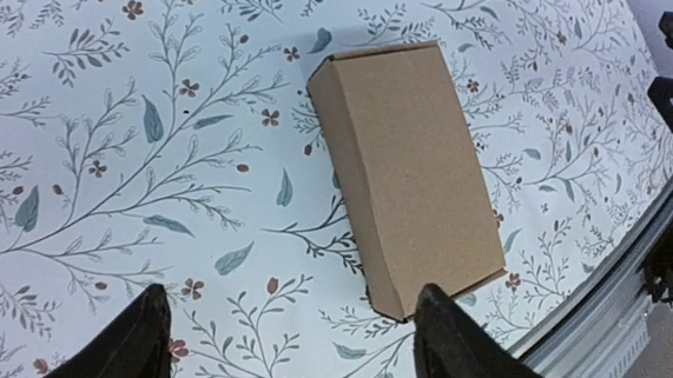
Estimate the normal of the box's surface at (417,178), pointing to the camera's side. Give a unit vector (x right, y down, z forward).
(0.32, -0.09, -0.94)
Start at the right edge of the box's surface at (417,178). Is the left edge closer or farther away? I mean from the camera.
Closer.
